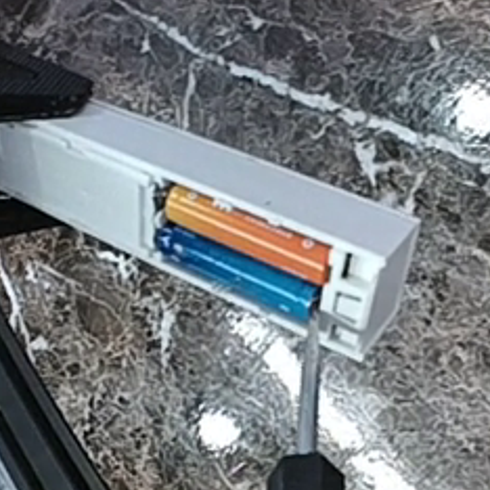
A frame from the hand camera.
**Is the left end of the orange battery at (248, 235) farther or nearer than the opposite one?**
Farther.

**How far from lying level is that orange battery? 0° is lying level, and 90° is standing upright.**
12°.

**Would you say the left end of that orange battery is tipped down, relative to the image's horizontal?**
No.

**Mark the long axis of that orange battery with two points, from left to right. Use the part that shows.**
(165, 201) and (331, 270)

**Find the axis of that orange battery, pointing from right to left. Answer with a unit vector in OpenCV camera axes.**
x=-0.85, y=-0.35, z=0.40

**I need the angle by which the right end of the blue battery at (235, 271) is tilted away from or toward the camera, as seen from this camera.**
26° toward the camera.

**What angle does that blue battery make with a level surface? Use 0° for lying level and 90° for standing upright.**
9°.

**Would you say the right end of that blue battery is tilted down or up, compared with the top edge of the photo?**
Down.

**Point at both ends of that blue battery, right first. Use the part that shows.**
(313, 306) and (156, 236)

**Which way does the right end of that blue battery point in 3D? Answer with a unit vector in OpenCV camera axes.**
x=0.83, y=0.35, z=-0.44

